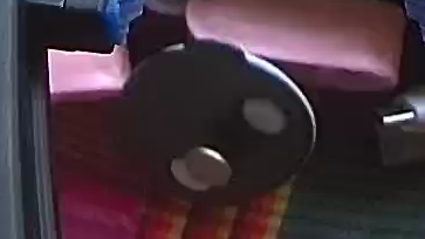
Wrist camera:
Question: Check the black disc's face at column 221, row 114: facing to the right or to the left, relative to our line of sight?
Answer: to the left

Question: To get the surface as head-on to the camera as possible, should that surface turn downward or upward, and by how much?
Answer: turn it upward by 32°

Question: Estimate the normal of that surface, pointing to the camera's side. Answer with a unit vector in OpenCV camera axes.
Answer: [-0.29, 0.51, -0.81]

